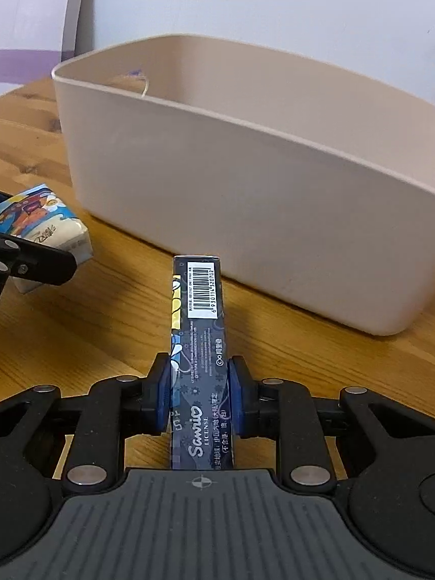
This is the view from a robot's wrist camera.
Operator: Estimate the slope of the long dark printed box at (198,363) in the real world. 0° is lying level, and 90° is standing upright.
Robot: 3 deg
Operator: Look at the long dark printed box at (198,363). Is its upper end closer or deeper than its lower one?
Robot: deeper
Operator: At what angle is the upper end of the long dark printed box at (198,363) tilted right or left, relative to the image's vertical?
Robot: left by 2 deg
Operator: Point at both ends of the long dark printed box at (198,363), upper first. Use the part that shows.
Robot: (194,255) and (202,470)
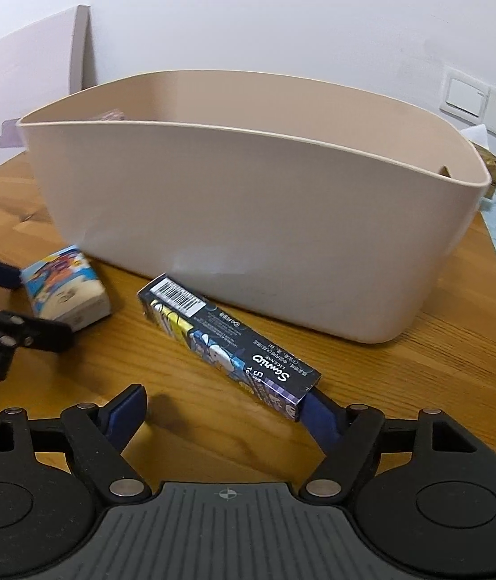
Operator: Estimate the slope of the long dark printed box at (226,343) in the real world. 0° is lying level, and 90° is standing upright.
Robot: 2 deg
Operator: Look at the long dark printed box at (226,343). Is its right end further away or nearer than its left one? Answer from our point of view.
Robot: nearer
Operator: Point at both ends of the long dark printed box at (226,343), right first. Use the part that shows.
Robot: (310,401) and (144,284)
